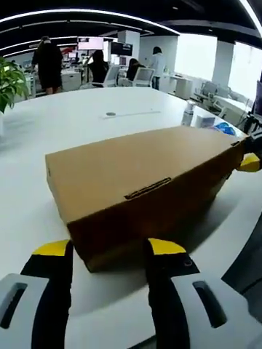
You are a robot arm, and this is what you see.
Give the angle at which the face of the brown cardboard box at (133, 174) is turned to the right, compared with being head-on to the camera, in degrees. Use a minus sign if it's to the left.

0

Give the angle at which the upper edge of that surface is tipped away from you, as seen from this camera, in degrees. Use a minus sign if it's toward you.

58

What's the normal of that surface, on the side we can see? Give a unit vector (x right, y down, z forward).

x=-0.01, y=-0.85, z=-0.53

